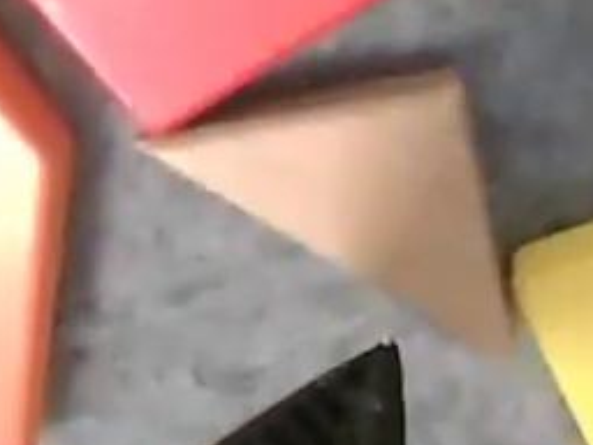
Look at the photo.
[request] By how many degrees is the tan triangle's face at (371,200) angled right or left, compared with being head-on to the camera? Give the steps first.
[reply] Normal (right, down, forward): (-0.13, 0.54, -0.83)
Result: 5 degrees left.
